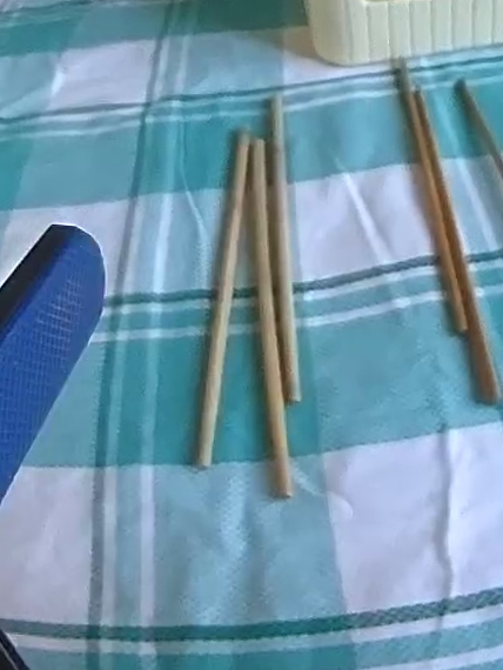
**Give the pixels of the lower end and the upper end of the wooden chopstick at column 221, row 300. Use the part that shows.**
column 203, row 467 and column 246, row 132

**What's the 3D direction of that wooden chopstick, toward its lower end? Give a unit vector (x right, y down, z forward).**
(-0.08, 0.81, -0.58)

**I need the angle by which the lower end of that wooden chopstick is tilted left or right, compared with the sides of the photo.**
left by 7°

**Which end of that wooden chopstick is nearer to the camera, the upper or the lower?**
the lower end

